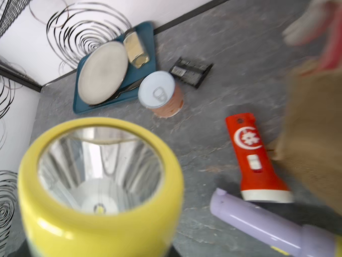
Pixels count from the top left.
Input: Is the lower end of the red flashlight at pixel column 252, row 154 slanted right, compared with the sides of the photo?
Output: yes
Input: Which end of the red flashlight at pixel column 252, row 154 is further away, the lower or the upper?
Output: the upper end
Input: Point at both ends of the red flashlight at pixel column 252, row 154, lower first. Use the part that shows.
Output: column 270, row 202 and column 236, row 114
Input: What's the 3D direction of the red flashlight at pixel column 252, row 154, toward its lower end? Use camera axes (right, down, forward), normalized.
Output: x=0.12, y=0.90, z=-0.41
